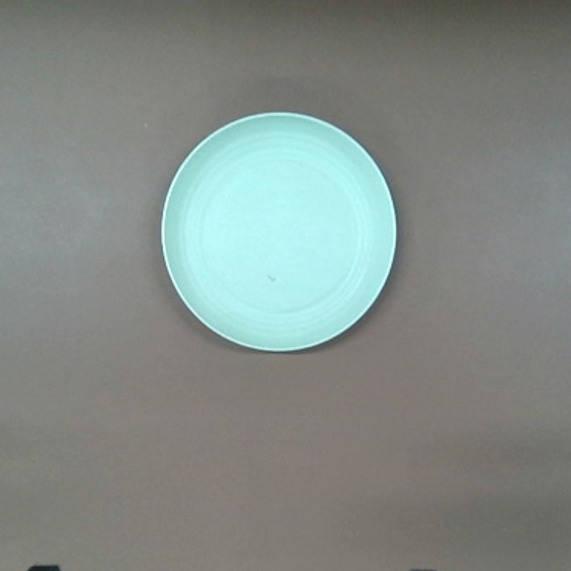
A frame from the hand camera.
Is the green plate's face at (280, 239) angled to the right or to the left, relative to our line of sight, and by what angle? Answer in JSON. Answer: {"direction": "left", "degrees": 1}
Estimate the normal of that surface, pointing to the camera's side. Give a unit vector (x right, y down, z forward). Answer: [-0.02, -0.02, -1.00]
